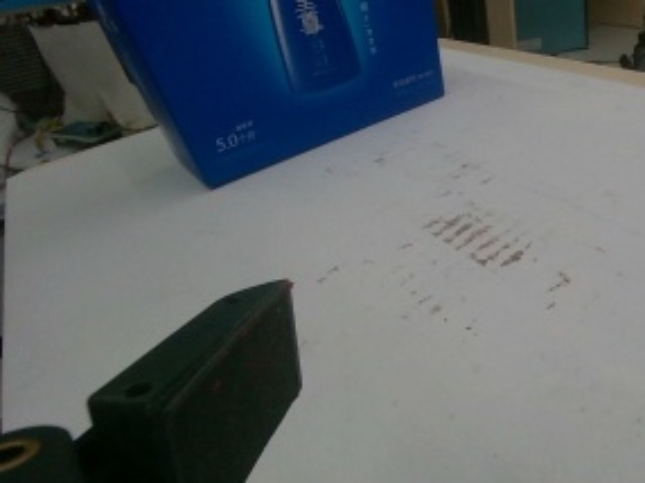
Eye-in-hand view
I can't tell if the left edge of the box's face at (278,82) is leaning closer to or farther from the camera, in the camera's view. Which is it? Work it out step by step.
Normal (right, down, forward): x=0.39, y=0.38, z=-0.84
Result: Closer to the camera.
